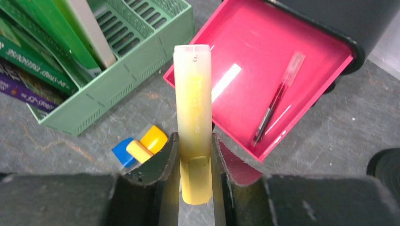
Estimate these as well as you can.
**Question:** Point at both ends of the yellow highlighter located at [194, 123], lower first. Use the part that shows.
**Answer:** [196, 205] and [192, 44]

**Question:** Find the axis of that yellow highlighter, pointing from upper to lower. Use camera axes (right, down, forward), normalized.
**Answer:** [0.01, 0.96, 0.28]

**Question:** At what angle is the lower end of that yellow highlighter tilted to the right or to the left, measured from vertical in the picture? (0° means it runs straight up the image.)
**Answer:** Right by 1 deg.

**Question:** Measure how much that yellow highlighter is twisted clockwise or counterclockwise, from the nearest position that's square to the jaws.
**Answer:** CCW by 1 deg.

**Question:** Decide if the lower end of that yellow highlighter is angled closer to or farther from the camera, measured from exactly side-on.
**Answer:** Farther.

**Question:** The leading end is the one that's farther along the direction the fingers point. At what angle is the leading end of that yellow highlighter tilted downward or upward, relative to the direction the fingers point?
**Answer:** Up by 55 deg.

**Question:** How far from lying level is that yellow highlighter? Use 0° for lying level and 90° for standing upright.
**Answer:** 35 deg.

